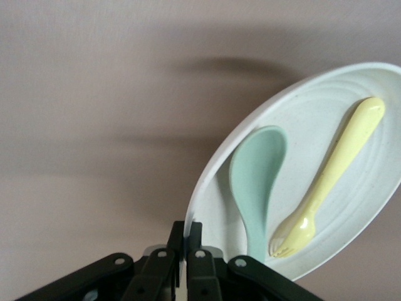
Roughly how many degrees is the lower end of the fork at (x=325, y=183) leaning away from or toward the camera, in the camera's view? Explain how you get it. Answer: Ends: lower (x=277, y=260); upper (x=377, y=97)
Axis, upper to lower (right, down, forward): [-0.32, 0.87, 0.36]
Result: 18° away from the camera.
